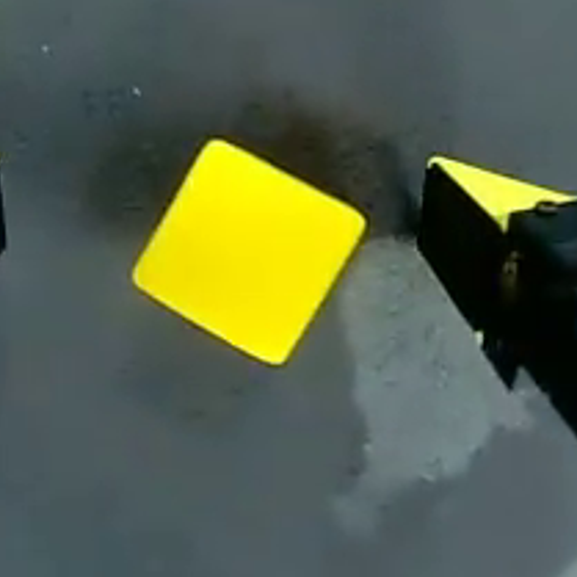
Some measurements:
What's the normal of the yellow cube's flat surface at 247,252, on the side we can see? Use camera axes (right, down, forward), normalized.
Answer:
(-0.03, 0.19, -0.98)
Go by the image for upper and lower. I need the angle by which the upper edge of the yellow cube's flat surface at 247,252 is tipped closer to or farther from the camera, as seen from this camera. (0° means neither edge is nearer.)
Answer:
closer by 7 degrees
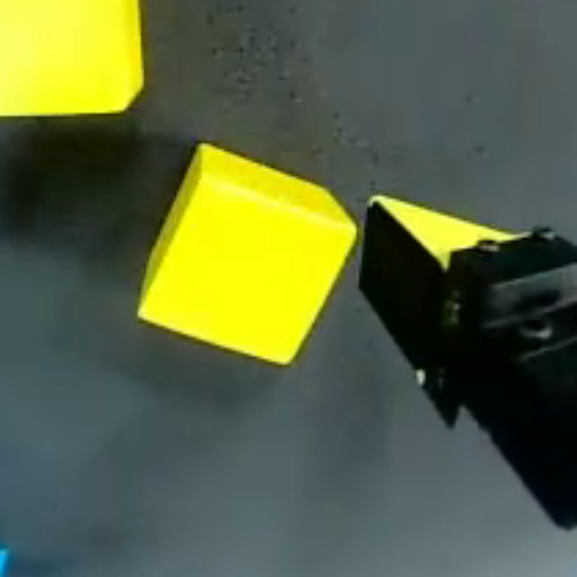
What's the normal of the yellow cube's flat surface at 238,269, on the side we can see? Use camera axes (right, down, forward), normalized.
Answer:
(0.17, 0.38, -0.91)
